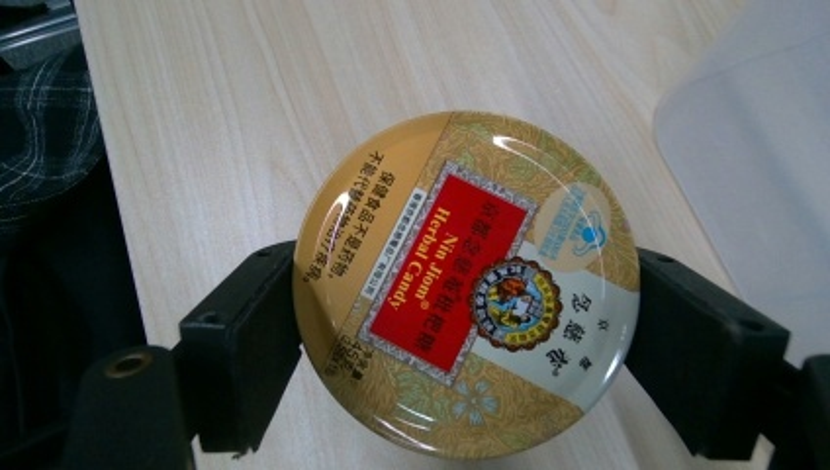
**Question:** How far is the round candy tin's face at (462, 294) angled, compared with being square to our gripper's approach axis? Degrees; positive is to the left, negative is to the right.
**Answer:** 3

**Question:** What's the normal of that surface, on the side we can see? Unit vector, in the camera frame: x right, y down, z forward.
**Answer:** [-0.05, -0.08, -1.00]

